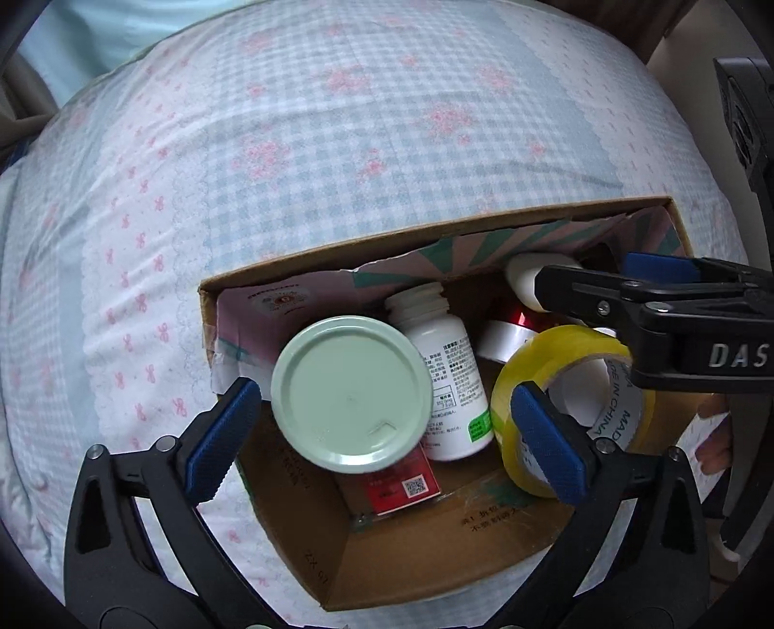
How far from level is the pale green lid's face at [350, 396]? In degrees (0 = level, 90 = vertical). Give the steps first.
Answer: Normal (right, down, forward): [0.10, -0.12, -0.99]
Up: [0.07, -0.10, -0.99]
Result: 2°
